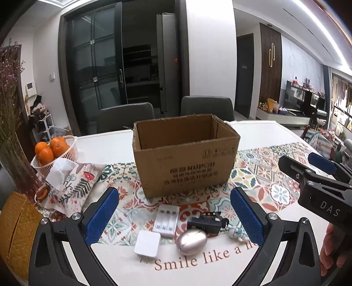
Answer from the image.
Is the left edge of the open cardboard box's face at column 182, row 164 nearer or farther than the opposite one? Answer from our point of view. Nearer
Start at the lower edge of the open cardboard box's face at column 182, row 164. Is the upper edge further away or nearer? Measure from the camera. Nearer
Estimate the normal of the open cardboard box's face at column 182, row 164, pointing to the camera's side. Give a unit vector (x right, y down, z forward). x=0.21, y=0.52, z=-0.83
